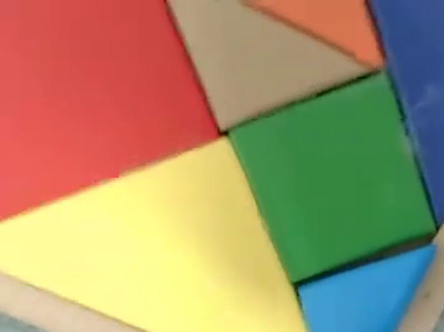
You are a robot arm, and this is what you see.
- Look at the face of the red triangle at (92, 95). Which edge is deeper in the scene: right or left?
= left
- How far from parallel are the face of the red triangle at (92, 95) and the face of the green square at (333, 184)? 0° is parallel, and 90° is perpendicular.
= 3 deg
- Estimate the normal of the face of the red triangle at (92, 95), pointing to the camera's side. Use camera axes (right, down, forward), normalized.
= [-0.26, 0.16, -0.95]
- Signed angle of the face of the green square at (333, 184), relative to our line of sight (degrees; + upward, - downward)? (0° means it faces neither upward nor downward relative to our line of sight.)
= -8
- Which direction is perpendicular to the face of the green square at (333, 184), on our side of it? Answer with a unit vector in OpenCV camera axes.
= [-0.25, 0.12, -0.96]
